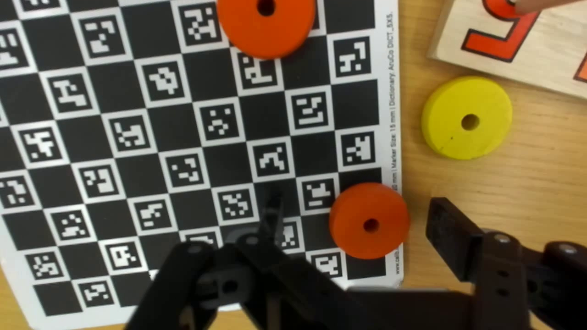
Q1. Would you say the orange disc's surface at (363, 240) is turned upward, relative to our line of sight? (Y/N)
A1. N

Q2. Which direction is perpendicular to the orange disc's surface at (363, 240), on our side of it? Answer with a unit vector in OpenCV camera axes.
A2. (0.01, 0.30, -0.95)

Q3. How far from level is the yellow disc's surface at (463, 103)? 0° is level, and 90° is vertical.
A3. 4 degrees

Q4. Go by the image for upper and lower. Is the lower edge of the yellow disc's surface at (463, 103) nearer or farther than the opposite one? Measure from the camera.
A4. farther

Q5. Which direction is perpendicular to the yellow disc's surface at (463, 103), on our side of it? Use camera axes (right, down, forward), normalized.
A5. (-0.04, 0.31, -0.95)

